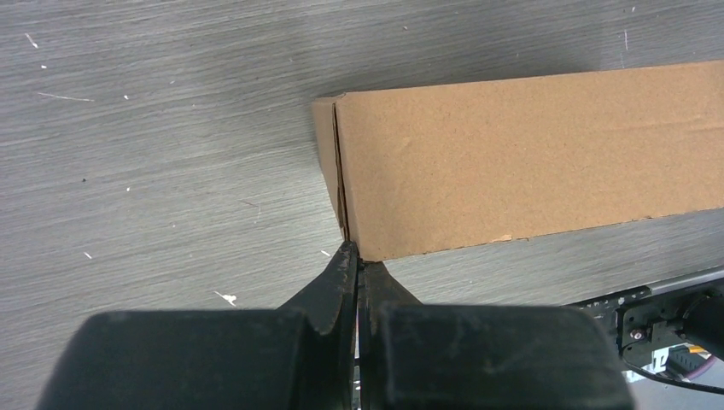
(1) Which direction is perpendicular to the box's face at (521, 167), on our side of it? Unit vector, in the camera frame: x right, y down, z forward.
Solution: x=0.11, y=-0.09, z=-0.99
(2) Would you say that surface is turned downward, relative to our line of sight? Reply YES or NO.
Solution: NO
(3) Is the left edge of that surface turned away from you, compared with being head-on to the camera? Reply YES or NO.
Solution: NO
